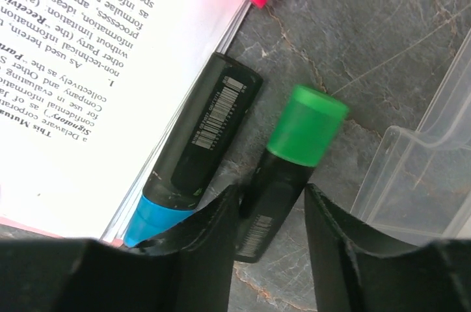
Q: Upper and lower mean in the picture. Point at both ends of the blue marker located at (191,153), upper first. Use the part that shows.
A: (237,62) and (142,251)
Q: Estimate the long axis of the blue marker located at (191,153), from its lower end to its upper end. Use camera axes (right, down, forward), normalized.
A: x=0.46, y=-0.81, z=-0.37
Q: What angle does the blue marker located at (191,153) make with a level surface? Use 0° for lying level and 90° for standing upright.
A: 3°
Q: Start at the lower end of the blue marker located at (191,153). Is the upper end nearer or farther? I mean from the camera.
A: nearer
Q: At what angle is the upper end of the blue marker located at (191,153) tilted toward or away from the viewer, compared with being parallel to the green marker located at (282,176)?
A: 3° away
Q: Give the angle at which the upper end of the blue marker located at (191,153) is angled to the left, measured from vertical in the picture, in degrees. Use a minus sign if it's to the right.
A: -27
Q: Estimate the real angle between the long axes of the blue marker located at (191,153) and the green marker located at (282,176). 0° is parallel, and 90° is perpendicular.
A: 8°
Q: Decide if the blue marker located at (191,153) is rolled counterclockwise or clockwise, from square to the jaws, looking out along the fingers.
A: CW
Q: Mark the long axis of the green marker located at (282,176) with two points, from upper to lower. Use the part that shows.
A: (323,93) and (239,261)
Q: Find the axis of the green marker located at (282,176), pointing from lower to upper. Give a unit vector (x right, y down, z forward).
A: x=0.33, y=-0.84, z=-0.43
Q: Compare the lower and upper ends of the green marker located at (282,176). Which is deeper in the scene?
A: lower
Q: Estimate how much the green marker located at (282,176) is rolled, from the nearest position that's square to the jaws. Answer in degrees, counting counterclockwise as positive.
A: -25
